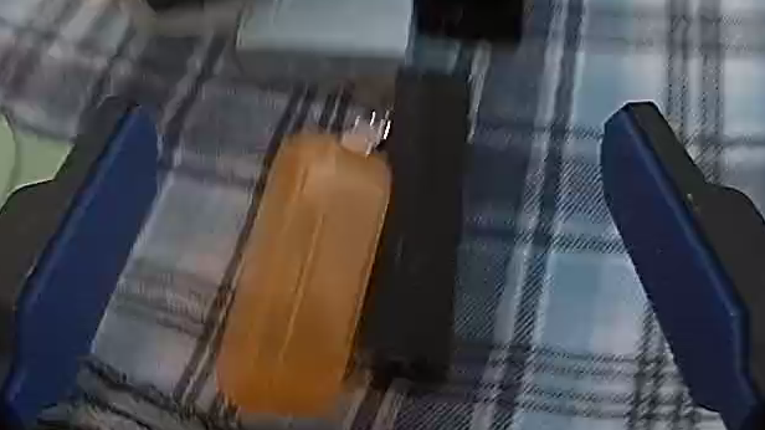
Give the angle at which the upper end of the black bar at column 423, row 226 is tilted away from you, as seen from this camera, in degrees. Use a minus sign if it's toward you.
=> 20
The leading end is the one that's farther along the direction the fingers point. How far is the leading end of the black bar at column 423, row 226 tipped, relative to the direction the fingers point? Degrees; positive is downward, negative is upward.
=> -32
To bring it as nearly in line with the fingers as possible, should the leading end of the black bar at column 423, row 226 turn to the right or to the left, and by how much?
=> Turn it left by 8 degrees.
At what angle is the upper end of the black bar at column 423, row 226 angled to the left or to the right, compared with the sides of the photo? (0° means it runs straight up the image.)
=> Right by 6 degrees.
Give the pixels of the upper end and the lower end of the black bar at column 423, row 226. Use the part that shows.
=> column 439, row 62 and column 405, row 388
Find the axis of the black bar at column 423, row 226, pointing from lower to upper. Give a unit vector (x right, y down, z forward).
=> x=0.12, y=-0.93, z=0.34
